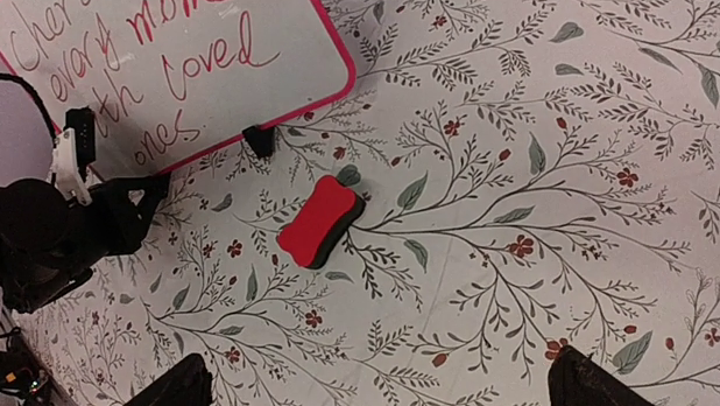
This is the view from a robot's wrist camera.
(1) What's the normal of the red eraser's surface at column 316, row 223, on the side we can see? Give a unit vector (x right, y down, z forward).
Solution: (-0.39, -0.28, -0.88)
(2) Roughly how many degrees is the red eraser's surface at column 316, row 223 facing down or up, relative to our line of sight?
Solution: Up by 16 degrees
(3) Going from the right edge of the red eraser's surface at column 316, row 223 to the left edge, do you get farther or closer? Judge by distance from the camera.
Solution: Farther
